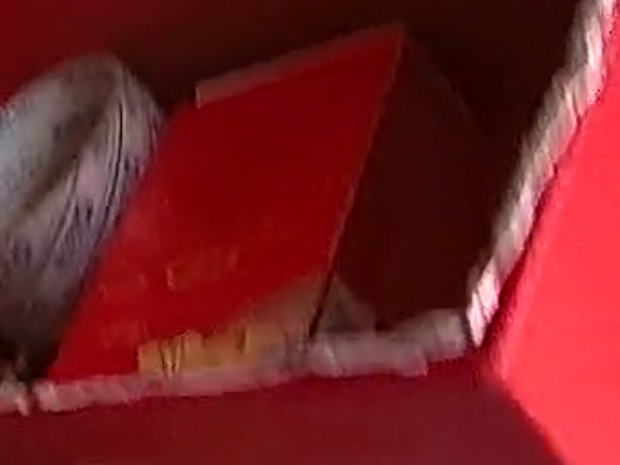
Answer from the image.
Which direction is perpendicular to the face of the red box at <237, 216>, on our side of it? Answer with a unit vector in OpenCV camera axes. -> (-0.54, -0.64, -0.55)
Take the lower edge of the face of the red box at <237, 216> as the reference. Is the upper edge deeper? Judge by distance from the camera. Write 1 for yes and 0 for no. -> 1
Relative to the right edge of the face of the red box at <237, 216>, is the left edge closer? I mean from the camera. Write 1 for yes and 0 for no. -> 0
